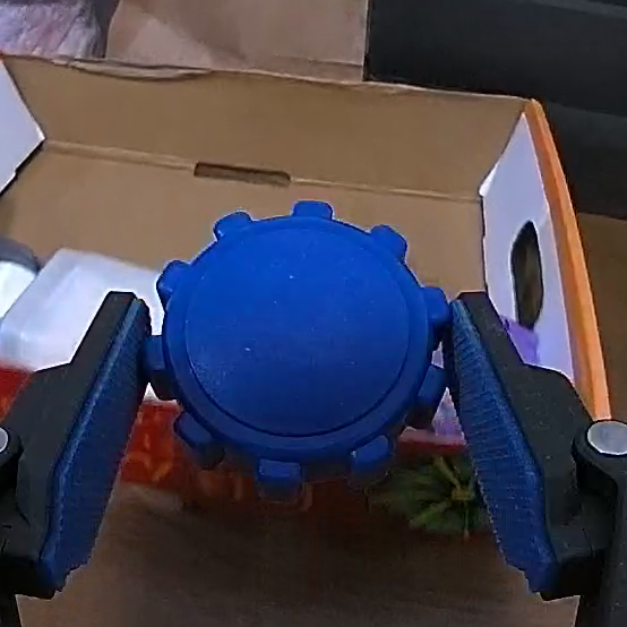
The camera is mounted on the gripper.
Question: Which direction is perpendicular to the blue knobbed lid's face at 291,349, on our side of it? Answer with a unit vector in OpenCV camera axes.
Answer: x=0.03, y=-0.35, z=-0.94

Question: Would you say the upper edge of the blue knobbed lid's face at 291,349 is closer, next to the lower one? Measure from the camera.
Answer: No

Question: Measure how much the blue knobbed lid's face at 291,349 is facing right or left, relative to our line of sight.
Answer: 0°

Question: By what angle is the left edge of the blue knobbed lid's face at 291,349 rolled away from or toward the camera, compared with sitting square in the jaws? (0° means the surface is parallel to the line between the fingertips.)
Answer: Toward by 1°

